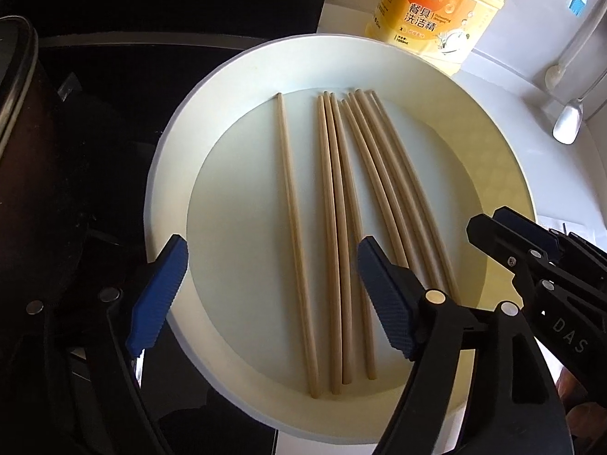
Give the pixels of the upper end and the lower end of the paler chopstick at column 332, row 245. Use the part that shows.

column 318, row 95 and column 334, row 394

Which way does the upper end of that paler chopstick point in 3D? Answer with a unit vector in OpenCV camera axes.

[-0.03, -0.97, 0.26]

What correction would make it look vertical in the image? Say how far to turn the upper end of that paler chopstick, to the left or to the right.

turn it 3° right

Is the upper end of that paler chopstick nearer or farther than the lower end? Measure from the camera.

farther

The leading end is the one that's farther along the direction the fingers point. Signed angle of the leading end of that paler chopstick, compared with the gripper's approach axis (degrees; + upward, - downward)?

47

